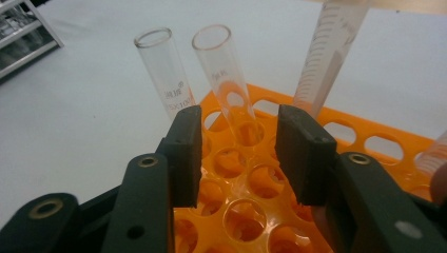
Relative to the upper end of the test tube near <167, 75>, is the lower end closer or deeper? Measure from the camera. Deeper
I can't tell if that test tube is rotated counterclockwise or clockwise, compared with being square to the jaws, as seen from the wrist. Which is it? Counterclockwise
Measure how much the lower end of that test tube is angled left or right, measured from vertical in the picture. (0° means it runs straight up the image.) Right by 21°
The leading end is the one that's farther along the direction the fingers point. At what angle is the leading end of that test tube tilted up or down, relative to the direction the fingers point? Down by 66°
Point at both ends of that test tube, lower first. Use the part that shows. <183, 115> and <150, 30>
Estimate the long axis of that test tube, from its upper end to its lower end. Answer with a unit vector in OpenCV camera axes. [0.18, 0.74, 0.65]
